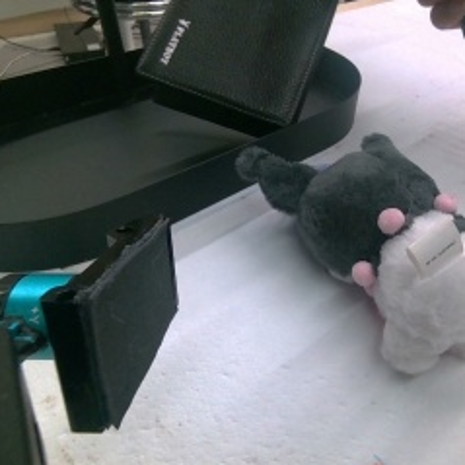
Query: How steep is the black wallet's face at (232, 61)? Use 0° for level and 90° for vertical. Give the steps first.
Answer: Normal (right, down, forward): x=-0.04, y=-0.07, z=-1.00
Up: x=-0.04, y=-0.73, z=-0.68
Result: 43°.
